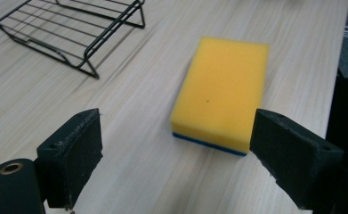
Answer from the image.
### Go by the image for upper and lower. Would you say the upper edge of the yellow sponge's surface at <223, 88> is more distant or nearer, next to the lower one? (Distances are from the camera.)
more distant

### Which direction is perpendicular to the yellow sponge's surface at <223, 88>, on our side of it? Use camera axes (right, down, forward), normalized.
(-0.06, -0.51, -0.86)

